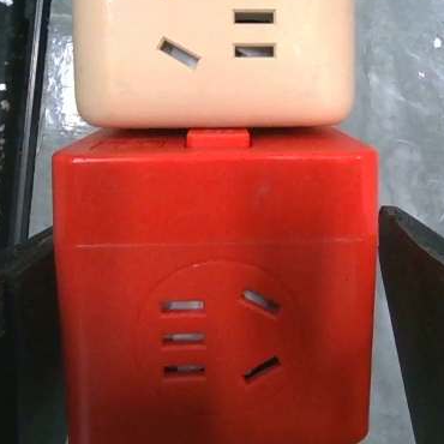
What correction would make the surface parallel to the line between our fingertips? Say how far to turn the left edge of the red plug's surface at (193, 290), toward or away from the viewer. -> turn it away from the viewer by 4 degrees
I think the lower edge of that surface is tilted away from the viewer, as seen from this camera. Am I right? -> yes
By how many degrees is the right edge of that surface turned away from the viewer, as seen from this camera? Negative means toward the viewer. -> -3
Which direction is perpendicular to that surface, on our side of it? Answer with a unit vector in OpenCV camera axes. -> x=-0.01, y=0.24, z=-0.97
